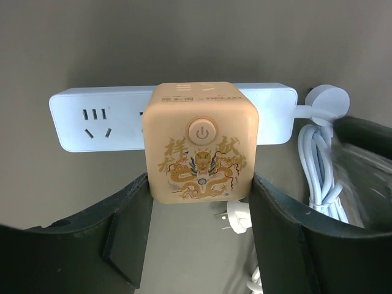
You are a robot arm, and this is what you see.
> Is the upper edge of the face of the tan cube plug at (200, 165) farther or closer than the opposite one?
closer
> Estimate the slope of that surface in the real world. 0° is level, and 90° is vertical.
9°
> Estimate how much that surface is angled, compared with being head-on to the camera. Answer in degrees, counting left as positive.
-4
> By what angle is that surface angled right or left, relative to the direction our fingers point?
right by 5°
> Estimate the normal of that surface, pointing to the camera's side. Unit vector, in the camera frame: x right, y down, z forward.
(0.04, 0.35, -0.94)
